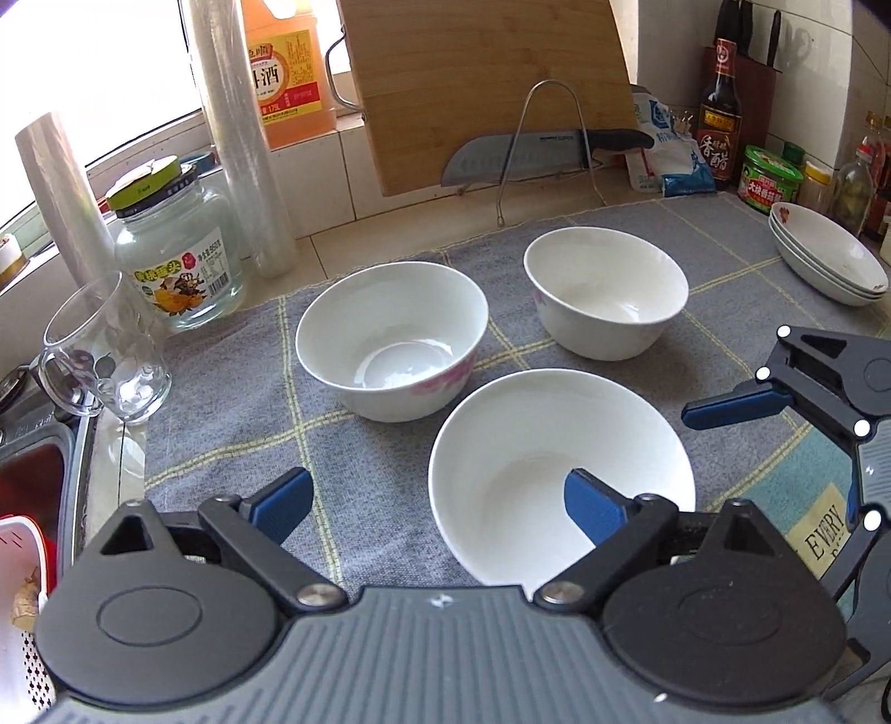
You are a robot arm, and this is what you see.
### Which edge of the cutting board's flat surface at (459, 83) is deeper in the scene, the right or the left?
Right.

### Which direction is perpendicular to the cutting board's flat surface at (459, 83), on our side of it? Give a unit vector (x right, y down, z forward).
[0.42, 0.35, -0.84]

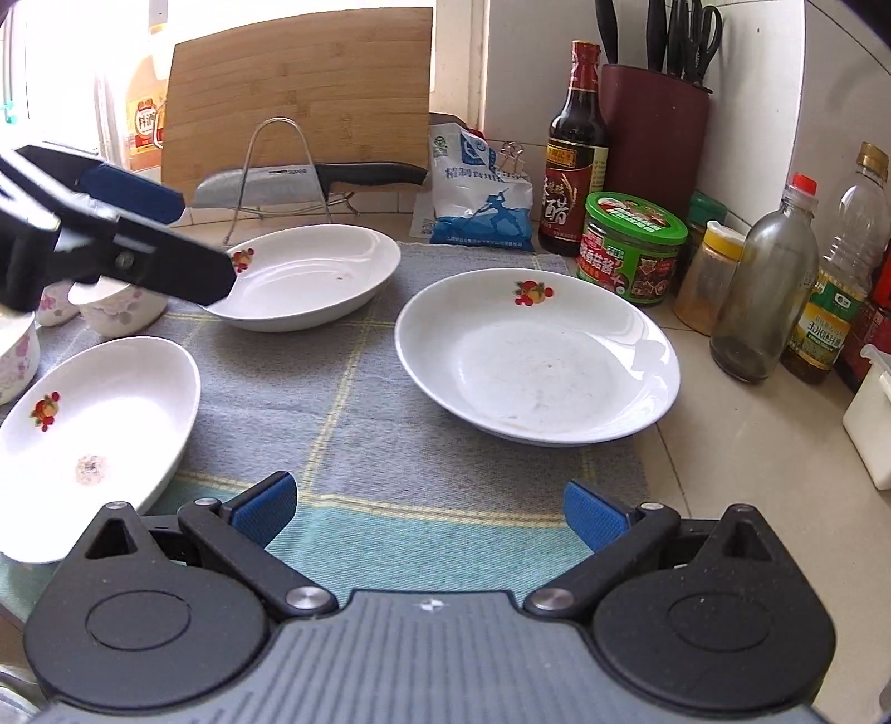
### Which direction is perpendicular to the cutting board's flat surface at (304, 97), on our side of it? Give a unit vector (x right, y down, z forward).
[0.05, 0.33, -0.94]

